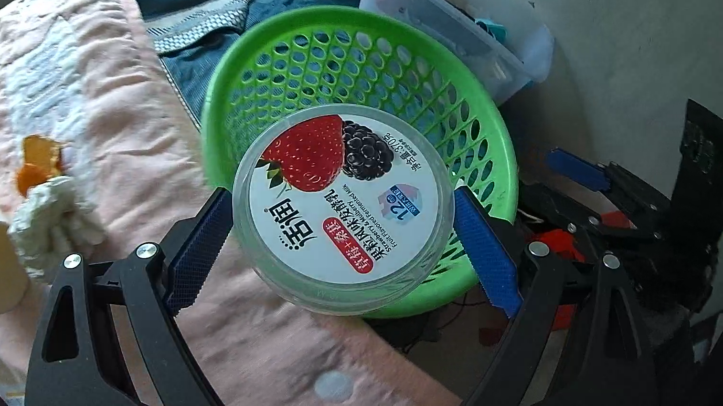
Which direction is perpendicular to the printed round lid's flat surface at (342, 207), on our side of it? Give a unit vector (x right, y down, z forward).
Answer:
(0.11, -0.31, -0.95)
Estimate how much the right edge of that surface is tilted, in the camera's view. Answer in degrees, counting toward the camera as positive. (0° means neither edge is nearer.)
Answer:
-3
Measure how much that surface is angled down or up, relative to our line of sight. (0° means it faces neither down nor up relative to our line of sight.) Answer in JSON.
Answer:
{"direction": "up", "degrees": 17}
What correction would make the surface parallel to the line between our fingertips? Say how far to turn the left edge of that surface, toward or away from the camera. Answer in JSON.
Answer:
{"turn": "away", "degrees": 2}
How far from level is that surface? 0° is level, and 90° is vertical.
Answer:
10 degrees
